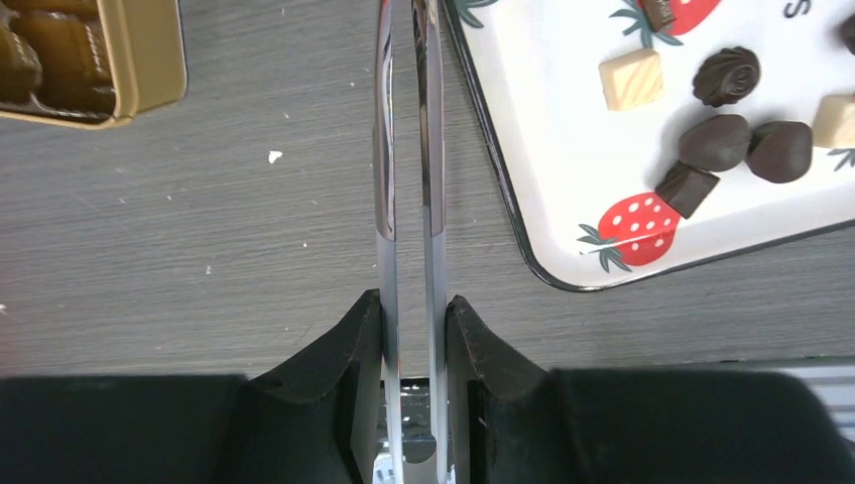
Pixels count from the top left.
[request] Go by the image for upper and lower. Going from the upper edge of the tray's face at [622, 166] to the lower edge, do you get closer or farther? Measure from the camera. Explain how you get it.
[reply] Normal (right, down, forward): x=-0.07, y=0.44, z=-0.89
Result: farther
